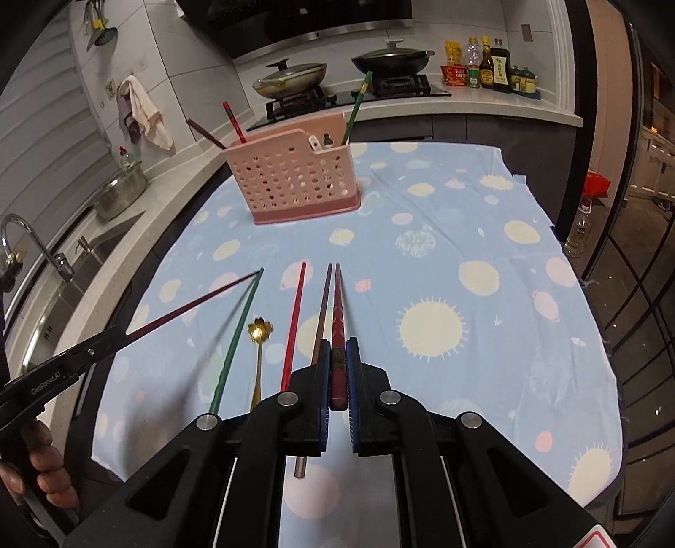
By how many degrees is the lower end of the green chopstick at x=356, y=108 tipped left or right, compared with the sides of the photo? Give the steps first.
Ends: lower x=342, y=146; upper x=370, y=71
Result: 21° left
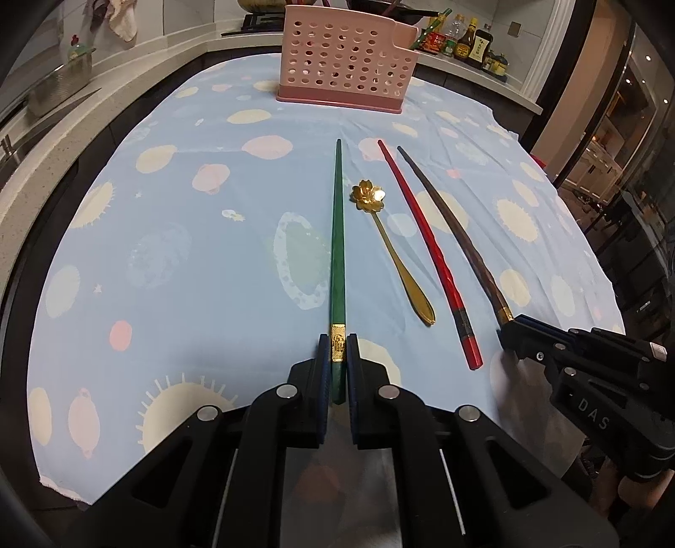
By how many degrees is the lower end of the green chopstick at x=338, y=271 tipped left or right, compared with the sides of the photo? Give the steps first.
Ends: lower x=337, y=404; upper x=339, y=139
Result: 0°
